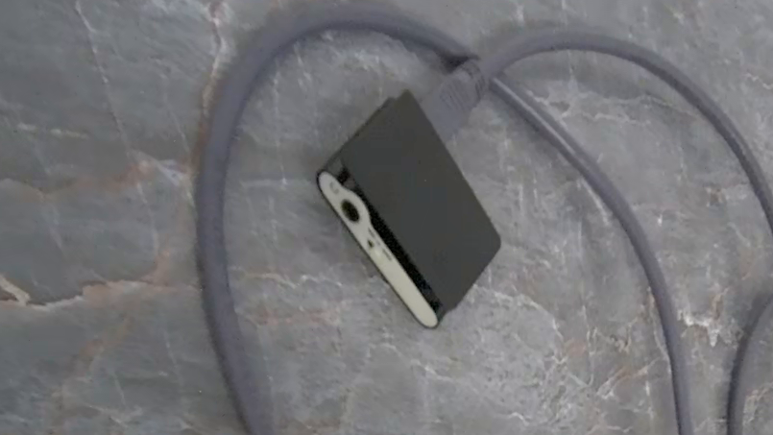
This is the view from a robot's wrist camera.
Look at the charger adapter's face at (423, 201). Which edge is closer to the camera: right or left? Left
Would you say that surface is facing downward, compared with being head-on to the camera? No
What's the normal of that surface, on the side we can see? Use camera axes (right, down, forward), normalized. [0.47, -0.33, -0.82]
